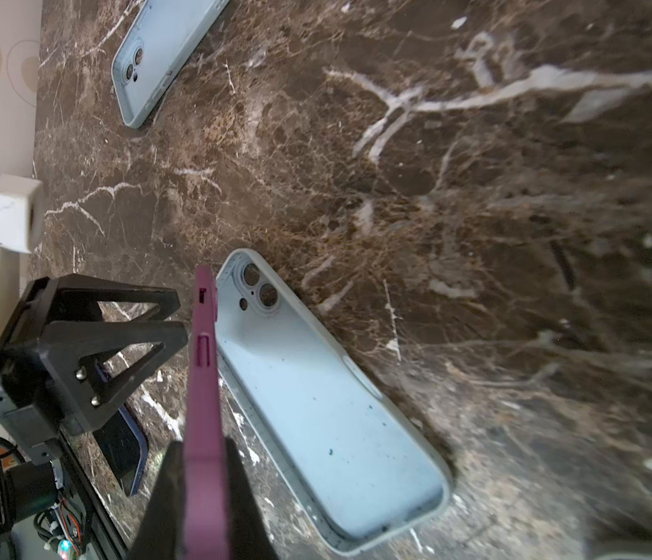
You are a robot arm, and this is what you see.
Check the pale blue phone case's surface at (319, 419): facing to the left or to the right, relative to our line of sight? left
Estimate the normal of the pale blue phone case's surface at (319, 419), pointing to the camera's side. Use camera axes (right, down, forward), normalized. [-0.43, 0.02, -0.90]
